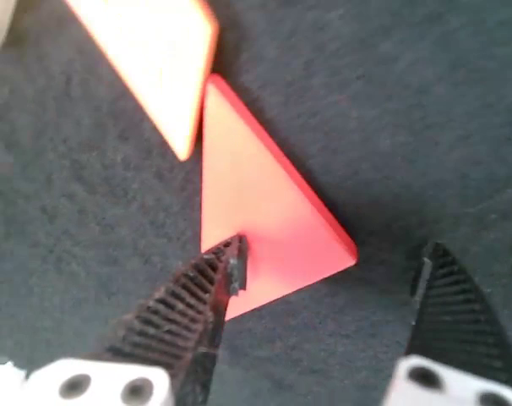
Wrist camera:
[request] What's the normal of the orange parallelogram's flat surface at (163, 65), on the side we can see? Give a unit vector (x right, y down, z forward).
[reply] (-0.23, 0.56, -0.80)
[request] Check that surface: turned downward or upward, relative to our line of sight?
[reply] Down.
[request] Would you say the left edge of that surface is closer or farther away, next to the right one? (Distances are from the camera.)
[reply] Farther away.
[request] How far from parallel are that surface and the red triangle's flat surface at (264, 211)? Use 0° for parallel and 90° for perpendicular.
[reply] 1 deg.
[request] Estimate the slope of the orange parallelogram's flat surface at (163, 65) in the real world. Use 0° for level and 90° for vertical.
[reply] 4 deg.
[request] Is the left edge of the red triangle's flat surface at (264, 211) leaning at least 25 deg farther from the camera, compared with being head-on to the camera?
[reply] No.
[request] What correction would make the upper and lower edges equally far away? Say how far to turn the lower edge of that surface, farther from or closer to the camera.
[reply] Turn it closer to the camera by 36 deg.
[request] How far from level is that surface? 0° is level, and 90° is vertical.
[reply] 5 deg.
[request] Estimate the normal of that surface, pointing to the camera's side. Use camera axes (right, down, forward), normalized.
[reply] (-0.23, 0.56, -0.79)
